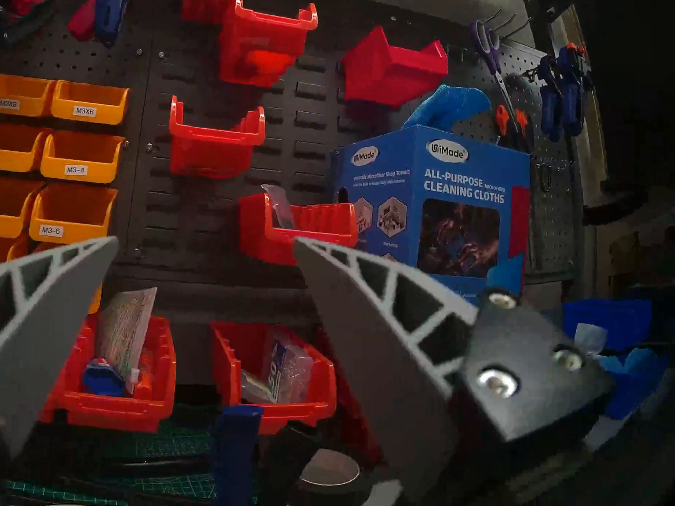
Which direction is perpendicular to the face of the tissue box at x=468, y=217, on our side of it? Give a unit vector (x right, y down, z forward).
(0.49, 0.11, -0.87)
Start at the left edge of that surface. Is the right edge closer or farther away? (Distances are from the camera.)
Farther away.
